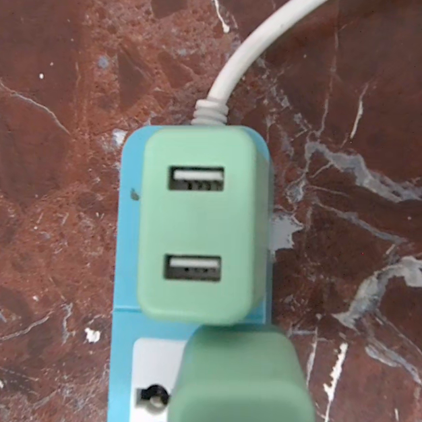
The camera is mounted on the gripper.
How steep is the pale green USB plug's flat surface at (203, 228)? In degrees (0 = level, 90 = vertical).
1 degree

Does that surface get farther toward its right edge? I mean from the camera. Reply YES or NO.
NO

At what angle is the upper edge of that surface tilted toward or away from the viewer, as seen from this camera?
away by 1 degree

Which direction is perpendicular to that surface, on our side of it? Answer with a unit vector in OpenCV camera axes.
[-0.18, -0.05, -0.98]

